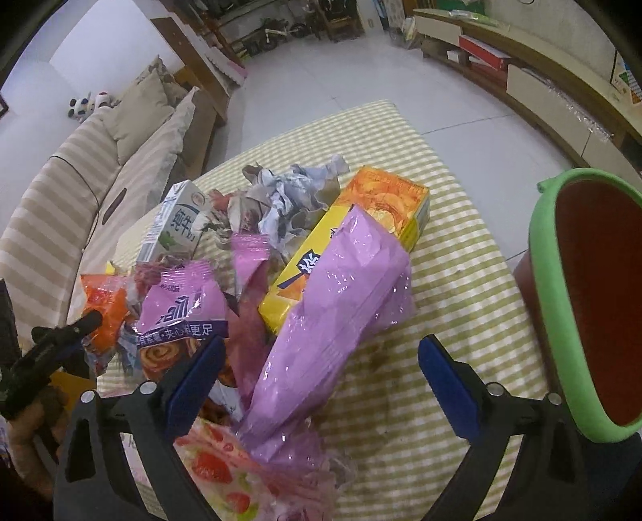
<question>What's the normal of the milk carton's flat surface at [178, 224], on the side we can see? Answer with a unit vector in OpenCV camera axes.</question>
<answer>(0.89, 0.00, -0.45)</answer>
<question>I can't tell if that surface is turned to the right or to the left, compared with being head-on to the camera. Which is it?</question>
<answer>To the right</answer>
